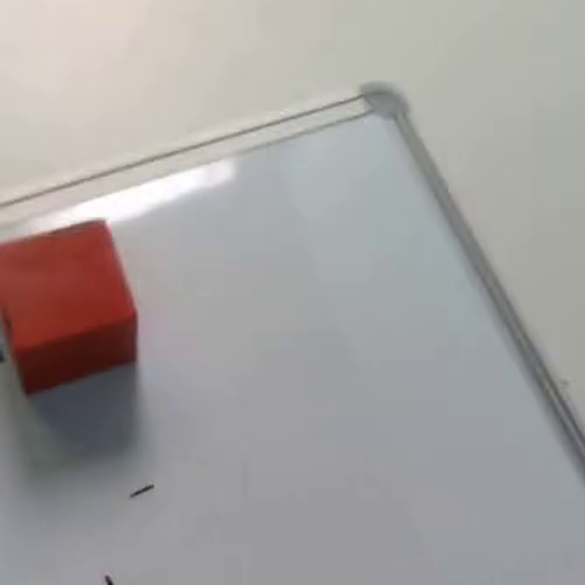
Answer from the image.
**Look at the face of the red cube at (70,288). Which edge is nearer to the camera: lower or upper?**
lower

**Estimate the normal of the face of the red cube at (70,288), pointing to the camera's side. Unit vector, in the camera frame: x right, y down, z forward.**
x=0.15, y=-0.39, z=-0.91

